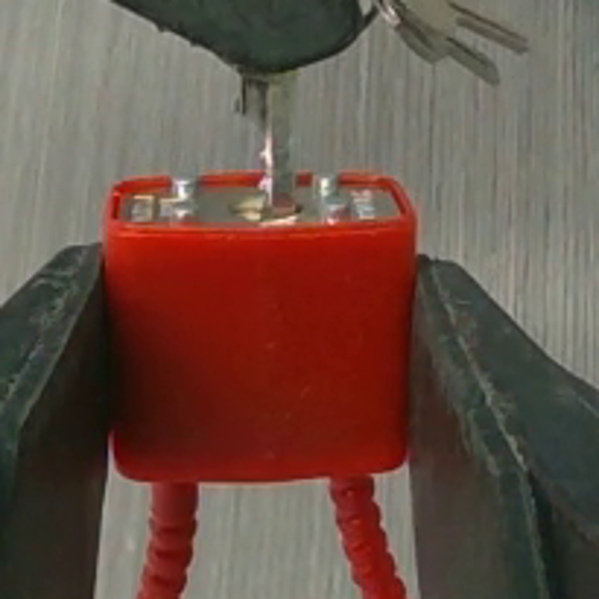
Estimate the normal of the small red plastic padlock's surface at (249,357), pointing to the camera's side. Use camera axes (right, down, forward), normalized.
[0.04, 0.36, -0.93]
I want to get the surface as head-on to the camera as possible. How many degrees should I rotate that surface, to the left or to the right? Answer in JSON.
{"turn": "none", "degrees": 0}
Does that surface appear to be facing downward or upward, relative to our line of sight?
Down
